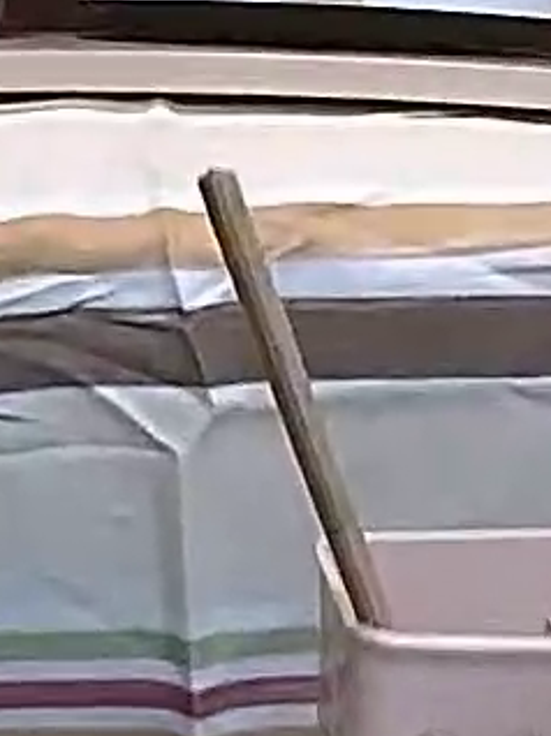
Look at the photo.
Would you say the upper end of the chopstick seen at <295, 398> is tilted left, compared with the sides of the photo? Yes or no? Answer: yes
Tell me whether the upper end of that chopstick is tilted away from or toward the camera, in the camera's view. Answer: toward
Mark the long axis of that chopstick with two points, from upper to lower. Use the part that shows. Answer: <213, 168> and <376, 629>
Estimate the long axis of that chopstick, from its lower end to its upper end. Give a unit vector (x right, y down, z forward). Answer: (-0.31, -0.85, -0.42)
